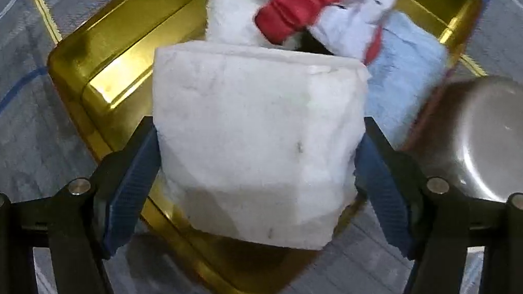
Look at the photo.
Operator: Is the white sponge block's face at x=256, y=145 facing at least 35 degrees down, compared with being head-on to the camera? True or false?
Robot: false
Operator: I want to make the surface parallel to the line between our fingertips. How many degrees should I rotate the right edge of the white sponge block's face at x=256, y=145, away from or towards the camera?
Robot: turn it away from the camera by 12 degrees
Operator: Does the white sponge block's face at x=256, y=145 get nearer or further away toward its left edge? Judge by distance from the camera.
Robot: further away
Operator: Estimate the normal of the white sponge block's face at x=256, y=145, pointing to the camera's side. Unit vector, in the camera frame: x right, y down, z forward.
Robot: [-0.20, 0.38, -0.90]
